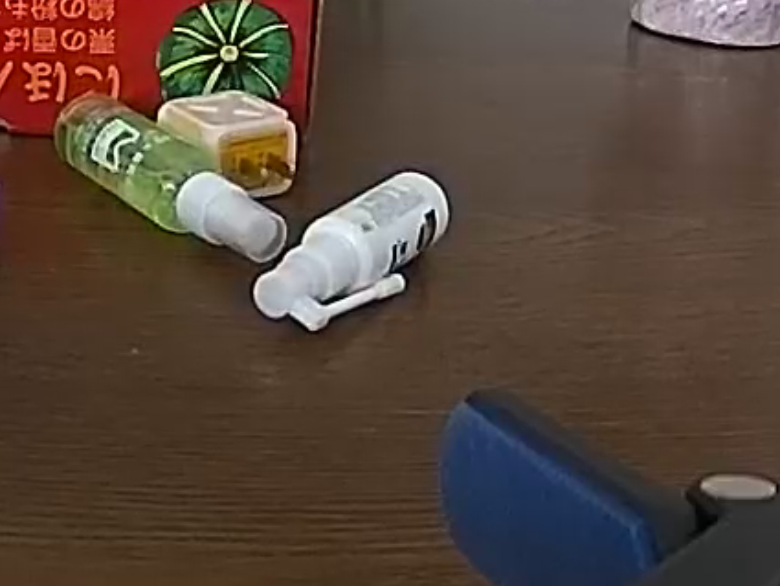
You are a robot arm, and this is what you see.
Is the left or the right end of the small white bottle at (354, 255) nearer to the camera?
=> left
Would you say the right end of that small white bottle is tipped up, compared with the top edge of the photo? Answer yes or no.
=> yes
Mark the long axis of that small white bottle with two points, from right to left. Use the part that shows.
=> (443, 191) and (264, 317)
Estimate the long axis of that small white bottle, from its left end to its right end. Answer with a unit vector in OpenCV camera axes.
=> [0.54, -0.41, 0.74]
